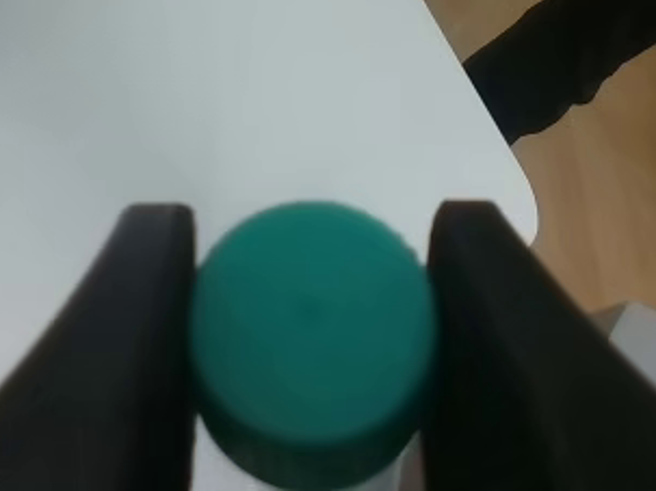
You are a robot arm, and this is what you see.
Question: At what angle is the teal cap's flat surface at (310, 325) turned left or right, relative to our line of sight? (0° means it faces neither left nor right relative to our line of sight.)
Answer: 2° right

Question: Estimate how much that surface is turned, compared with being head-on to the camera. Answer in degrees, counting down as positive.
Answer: -27

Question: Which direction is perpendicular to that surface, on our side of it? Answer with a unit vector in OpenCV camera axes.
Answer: x=0.05, y=-0.51, z=-0.86

